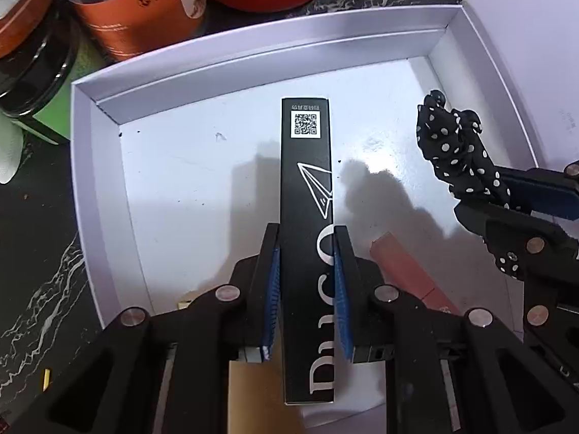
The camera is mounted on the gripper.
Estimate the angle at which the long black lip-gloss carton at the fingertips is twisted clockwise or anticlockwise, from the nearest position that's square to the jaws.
Anticlockwise by 1 deg.
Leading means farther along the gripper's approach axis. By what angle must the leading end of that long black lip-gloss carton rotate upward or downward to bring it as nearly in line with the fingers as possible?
Turn it down by 62 deg.
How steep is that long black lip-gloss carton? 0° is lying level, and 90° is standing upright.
2 deg.
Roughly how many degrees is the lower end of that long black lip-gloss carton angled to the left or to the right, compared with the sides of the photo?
0 deg.
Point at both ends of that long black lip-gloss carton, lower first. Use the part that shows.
(307,404) and (305,97)
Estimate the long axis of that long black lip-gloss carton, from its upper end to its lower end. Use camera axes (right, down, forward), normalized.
(0.00, 1.00, -0.01)
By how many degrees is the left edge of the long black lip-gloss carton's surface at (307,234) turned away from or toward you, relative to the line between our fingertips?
Toward by 2 deg.
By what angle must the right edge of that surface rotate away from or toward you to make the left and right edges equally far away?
Turn it toward me by 4 deg.
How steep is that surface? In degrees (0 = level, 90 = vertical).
3 deg.
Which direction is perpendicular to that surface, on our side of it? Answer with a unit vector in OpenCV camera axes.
(0.01, -0.01, -1.00)
